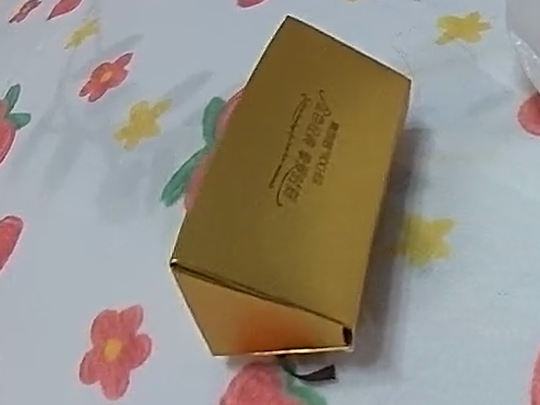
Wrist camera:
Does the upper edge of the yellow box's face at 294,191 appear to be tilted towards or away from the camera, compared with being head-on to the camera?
away from the camera
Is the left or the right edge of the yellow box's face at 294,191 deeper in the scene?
the right edge
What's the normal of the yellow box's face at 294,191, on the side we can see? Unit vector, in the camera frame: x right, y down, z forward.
[0.26, -0.51, -0.82]
